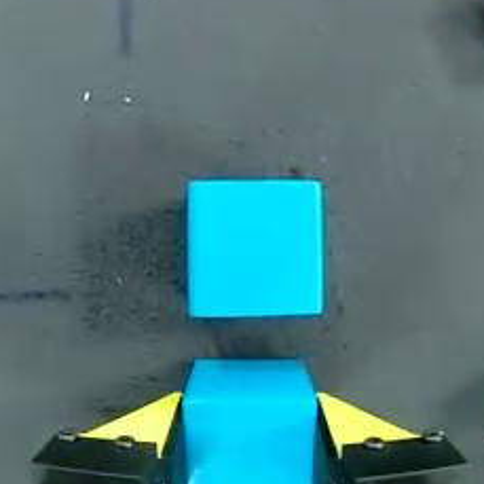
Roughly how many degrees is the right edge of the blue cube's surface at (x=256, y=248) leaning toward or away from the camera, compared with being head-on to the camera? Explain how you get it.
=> Normal (right, down, forward): (0.04, -0.01, -1.00)
Result: Away from the camera by 4 degrees
